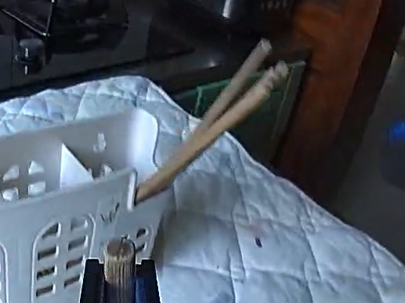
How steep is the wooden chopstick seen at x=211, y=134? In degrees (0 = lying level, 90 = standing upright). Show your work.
Ends: left x=133, y=200; right x=287, y=67
Axis, right to left (right, down, forward): (-0.62, 0.52, 0.58)
Up: (0.22, -0.82, -0.52)
Result: 61°

